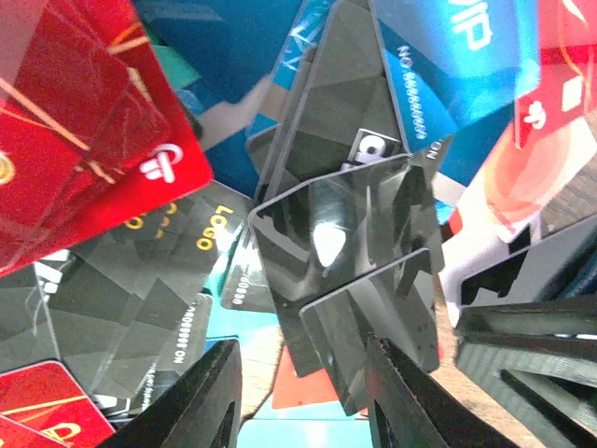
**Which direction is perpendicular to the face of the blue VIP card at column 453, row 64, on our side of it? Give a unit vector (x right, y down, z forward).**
x=0.31, y=0.38, z=-0.87

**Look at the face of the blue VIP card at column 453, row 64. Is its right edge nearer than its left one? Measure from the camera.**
no

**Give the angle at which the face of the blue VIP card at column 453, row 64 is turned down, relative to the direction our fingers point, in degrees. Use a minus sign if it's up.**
0

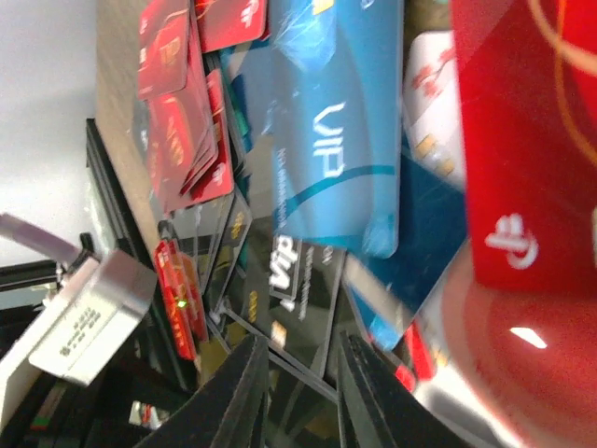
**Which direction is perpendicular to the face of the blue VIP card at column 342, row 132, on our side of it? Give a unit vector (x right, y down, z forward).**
x=-0.78, y=0.10, z=-0.62

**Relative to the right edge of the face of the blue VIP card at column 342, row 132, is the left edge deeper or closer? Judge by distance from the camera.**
deeper

